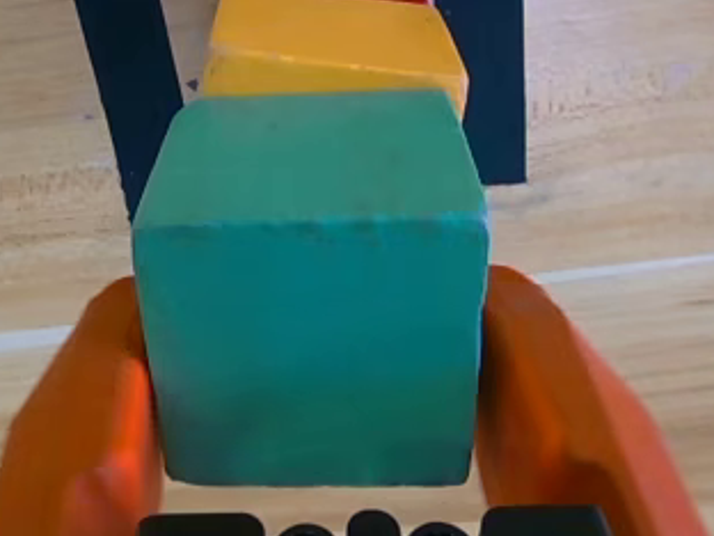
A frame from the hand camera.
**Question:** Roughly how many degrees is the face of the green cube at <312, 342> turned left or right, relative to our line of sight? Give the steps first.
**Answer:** Normal (right, down, forward): (0.04, 0.51, -0.86)
Result: 0 degrees

